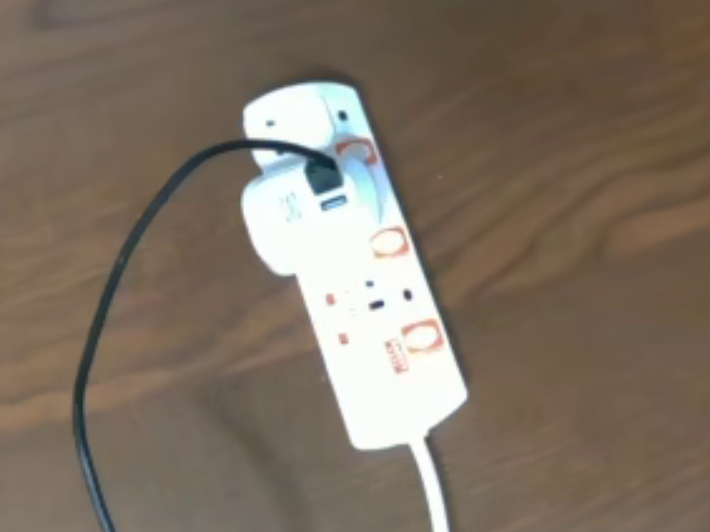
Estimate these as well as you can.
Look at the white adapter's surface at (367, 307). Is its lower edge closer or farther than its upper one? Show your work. Normal (right, down, forward): x=-0.02, y=-0.22, z=-0.97
Result: closer
